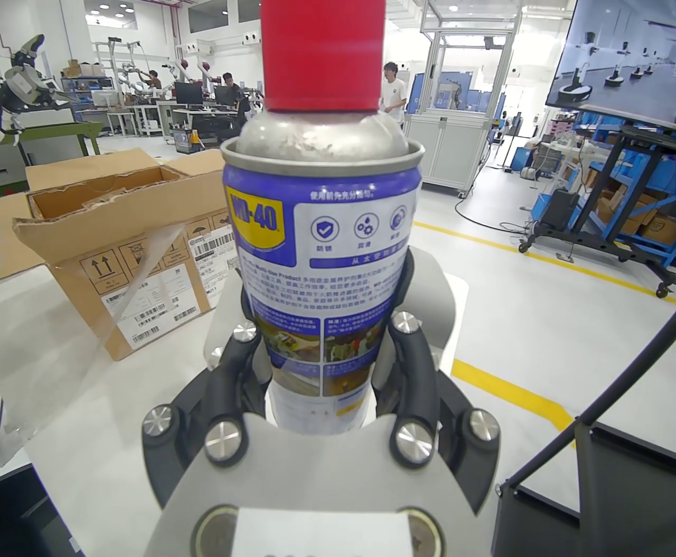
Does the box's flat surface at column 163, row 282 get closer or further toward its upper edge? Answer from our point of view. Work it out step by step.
Normal (right, down, forward): x=0.77, y=0.44, z=-0.46
Result: Closer
